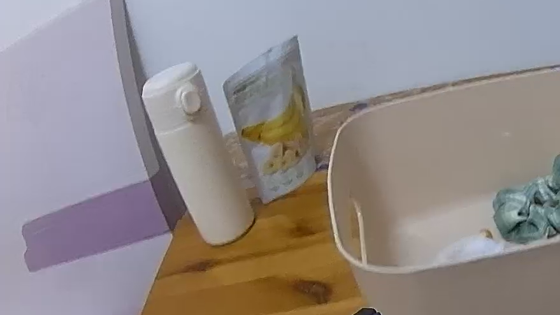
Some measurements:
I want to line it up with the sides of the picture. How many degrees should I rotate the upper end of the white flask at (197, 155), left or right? turn it right by 19°
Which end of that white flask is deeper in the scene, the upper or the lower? lower
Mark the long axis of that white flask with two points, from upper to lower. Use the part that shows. (170, 67) and (230, 241)
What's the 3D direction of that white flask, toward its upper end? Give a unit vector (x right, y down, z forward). (-0.26, -0.86, -0.43)
